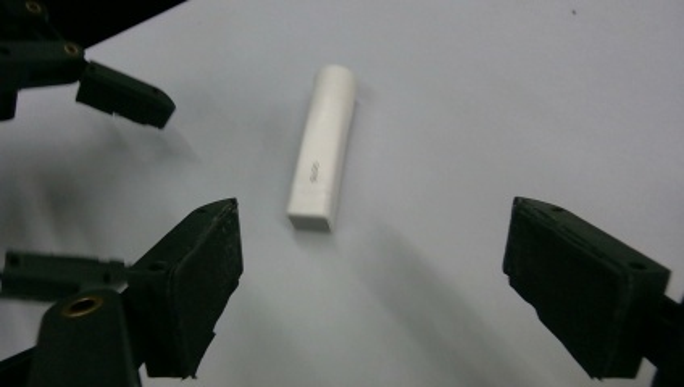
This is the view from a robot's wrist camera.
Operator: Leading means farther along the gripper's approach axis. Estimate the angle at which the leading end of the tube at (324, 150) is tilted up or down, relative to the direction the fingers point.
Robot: 45° up
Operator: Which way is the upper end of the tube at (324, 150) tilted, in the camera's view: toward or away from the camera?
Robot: Away from the camera
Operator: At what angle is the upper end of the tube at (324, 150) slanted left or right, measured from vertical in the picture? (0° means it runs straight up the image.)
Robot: 10° right
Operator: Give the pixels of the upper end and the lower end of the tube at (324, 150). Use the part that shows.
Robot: (338, 65) and (310, 230)
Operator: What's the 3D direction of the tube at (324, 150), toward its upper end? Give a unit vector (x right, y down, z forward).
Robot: x=0.12, y=-0.88, z=0.45
